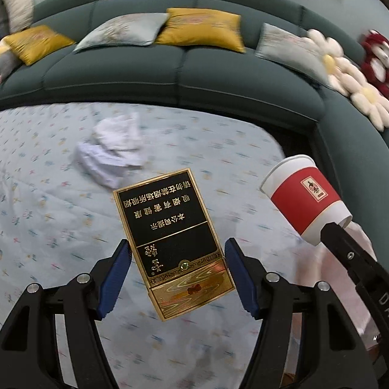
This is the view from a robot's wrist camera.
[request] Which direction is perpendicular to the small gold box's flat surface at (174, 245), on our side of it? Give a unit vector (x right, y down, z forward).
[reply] [0.23, -0.24, -0.94]
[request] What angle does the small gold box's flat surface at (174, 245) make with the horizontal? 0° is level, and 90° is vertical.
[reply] 15 degrees.
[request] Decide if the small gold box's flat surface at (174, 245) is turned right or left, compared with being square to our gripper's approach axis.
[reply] Right.
